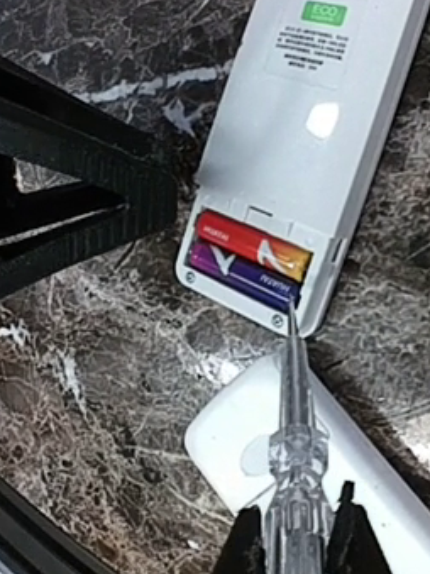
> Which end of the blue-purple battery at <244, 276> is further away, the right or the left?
left
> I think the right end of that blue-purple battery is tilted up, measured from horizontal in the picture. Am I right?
no
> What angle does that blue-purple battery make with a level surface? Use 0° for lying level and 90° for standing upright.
1 degree
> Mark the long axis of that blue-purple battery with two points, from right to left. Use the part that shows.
<297, 301> and <190, 250>
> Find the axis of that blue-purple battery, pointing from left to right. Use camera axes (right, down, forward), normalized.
[0.76, 0.39, -0.52]
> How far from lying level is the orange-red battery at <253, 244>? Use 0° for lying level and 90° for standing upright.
1 degree
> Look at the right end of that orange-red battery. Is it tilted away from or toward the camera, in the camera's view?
toward
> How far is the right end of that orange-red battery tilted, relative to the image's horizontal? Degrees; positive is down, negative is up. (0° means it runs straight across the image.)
24
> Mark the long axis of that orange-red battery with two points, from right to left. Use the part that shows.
<308, 268> and <198, 220>
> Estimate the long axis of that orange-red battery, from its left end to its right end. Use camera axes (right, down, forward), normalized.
[0.76, 0.38, -0.52]
